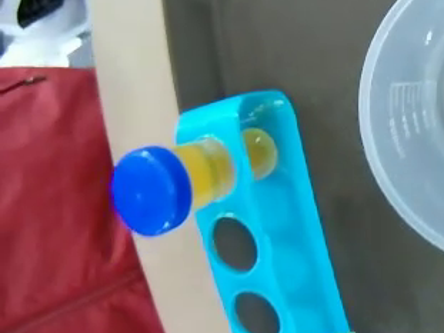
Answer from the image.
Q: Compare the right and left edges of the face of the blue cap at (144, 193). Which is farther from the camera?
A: left
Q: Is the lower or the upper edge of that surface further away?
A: lower
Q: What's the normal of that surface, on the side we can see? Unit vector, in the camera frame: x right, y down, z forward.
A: x=-0.44, y=0.14, z=-0.89
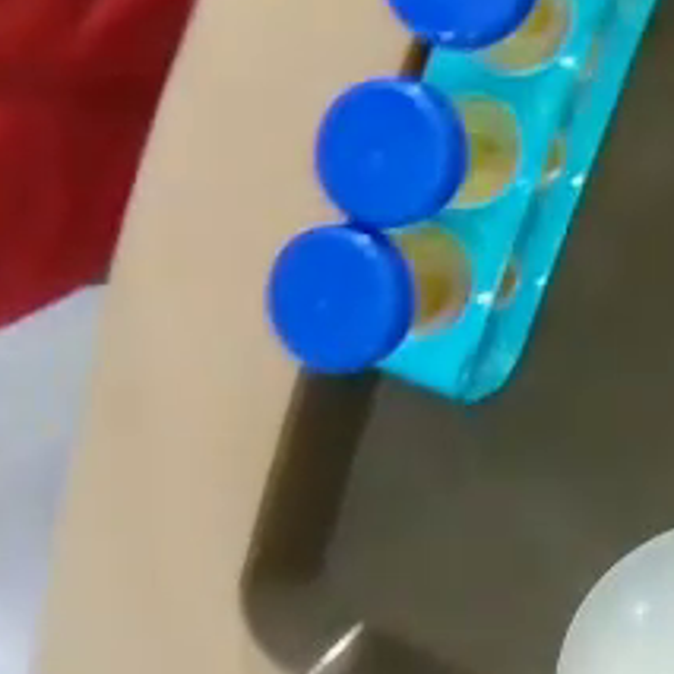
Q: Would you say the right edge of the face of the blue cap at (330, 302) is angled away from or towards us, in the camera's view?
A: towards
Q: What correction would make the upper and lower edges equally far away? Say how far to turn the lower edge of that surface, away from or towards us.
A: turn it 7 deg towards us
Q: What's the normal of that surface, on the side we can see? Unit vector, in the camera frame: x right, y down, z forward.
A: x=-0.36, y=0.15, z=-0.92
